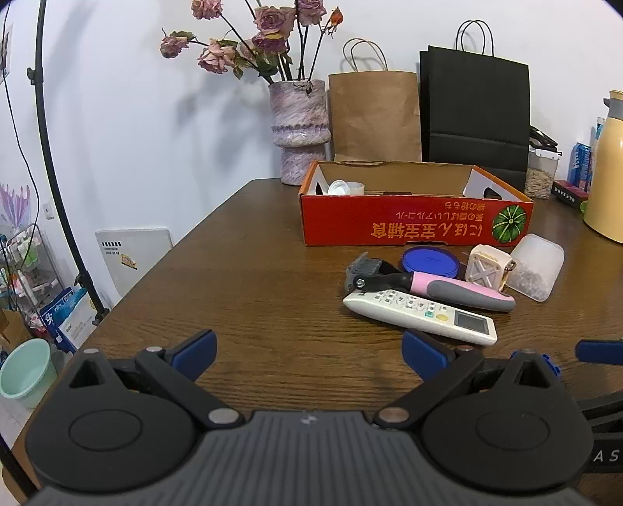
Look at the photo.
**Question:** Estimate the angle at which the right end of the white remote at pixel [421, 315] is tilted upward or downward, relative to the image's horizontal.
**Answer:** 14 degrees downward

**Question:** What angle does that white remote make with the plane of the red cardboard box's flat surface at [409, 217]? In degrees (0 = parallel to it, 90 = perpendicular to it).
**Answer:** 20 degrees

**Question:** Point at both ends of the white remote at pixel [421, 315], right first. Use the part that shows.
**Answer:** [498, 333] and [344, 294]

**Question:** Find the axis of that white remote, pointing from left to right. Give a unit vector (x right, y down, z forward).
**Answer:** [0.91, 0.21, -0.36]

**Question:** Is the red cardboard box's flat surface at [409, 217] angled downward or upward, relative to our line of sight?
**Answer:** Downward

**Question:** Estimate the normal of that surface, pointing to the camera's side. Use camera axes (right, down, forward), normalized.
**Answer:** [-0.09, 0.53, -0.85]

